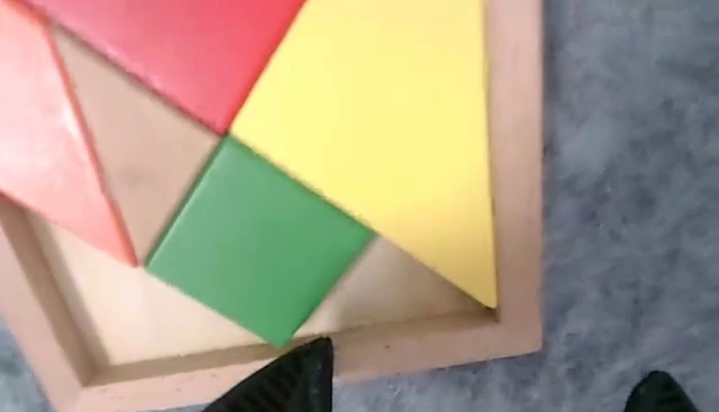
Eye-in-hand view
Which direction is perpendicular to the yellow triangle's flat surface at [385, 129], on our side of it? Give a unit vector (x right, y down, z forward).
x=0.03, y=0.25, z=-0.97
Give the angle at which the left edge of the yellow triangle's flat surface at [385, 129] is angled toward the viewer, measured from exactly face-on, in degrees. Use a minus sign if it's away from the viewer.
4
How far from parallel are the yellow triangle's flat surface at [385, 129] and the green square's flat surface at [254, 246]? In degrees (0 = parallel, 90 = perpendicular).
2 deg
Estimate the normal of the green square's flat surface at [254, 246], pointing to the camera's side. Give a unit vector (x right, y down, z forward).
x=0.02, y=0.29, z=-0.96
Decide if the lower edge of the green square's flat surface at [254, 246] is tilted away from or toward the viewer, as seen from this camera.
Away
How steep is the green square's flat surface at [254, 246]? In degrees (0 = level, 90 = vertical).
1 deg
